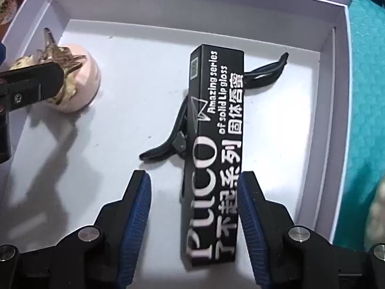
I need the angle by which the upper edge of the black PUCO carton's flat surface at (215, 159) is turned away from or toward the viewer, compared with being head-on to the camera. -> toward by 4°
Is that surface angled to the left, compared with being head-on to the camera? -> nope
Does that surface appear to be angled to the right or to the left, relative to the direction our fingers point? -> right
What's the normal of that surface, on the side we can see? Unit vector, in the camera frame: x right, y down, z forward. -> [0.23, 0.02, -0.97]
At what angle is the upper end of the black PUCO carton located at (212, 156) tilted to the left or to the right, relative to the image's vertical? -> right by 3°
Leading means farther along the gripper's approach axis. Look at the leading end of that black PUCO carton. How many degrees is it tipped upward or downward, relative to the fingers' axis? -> up by 67°
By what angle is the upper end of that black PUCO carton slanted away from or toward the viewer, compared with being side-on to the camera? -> toward by 3°
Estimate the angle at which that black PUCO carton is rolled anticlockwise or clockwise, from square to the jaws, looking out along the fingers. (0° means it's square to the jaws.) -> clockwise by 3°
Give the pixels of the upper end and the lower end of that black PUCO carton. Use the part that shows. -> (216, 45) and (205, 266)
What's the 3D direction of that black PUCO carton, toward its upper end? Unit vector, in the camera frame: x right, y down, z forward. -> [0.05, -1.00, -0.01]
